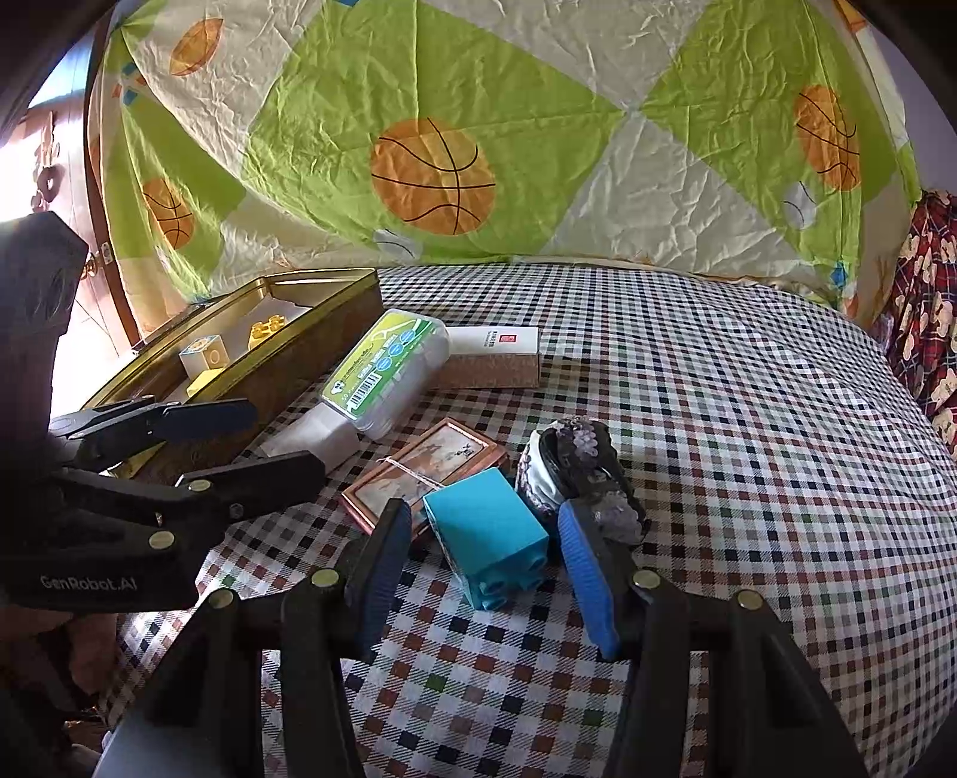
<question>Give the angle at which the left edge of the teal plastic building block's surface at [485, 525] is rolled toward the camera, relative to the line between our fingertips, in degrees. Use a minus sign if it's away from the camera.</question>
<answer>-6</answer>
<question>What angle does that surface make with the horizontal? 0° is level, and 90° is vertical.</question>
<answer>1 degree</answer>
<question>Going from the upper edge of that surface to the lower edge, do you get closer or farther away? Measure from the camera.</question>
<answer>closer</answer>
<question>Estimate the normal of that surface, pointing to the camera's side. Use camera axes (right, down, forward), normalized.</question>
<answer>(-0.10, -0.82, -0.57)</answer>
